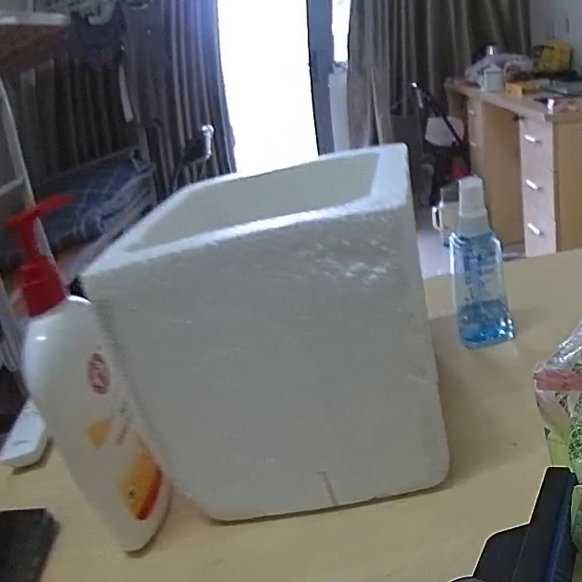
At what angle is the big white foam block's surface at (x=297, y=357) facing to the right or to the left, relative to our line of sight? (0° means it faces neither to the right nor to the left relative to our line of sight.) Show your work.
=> Normal (right, down, forward): x=-0.15, y=0.40, z=-0.90
Result: 9 degrees left
